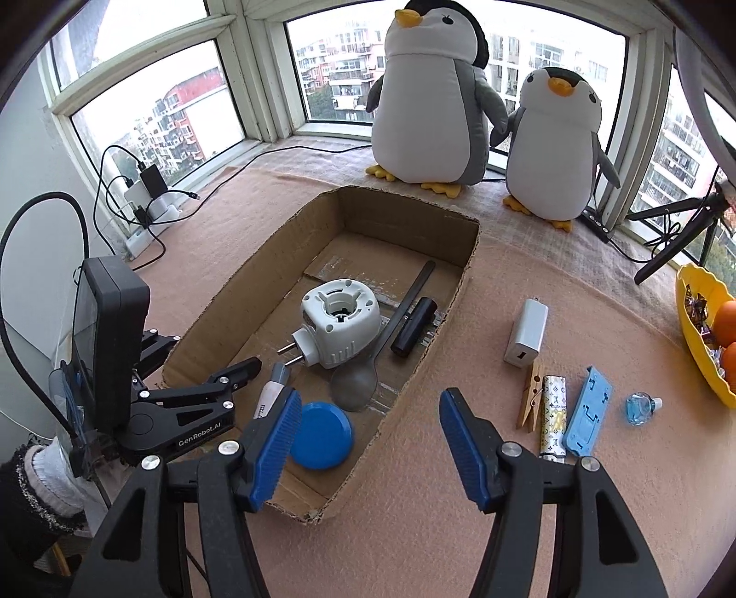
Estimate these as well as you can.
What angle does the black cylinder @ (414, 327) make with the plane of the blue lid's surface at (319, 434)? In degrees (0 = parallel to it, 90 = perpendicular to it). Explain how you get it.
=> Ends: upper (431, 299); lower (396, 354)
Axis, lower to upper (right, down, forward): x=0.56, y=-0.74, z=0.38
Other normal: x=-0.13, y=-0.58, z=-0.80
Result: 3 deg
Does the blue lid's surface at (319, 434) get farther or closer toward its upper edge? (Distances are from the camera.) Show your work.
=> Normal (right, down, forward): x=-0.13, y=-0.58, z=-0.80
Result: Farther
